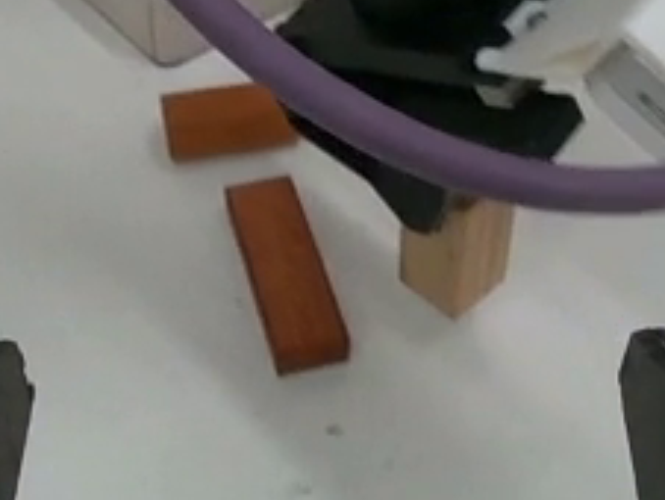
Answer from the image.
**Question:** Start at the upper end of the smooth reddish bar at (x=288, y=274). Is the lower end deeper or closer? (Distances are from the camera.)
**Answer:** closer

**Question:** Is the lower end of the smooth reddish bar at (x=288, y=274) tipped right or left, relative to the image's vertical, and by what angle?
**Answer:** right by 18°

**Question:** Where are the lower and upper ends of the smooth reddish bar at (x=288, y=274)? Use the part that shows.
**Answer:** (x=319, y=369) and (x=257, y=180)

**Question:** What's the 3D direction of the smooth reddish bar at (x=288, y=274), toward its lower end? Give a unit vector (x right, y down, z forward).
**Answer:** [0.28, 0.76, -0.59]

